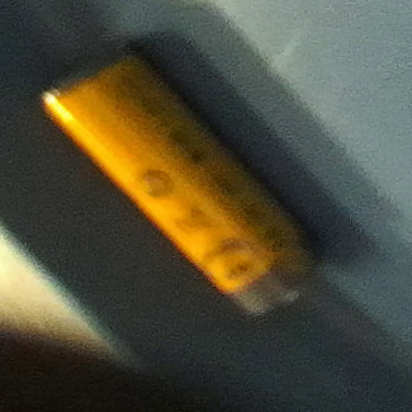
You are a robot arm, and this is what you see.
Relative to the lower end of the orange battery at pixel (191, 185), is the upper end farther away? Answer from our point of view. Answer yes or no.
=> no
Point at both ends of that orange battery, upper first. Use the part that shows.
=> (87, 67) and (291, 297)
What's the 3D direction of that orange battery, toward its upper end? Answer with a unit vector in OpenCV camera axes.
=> x=-0.60, y=-0.77, z=-0.21
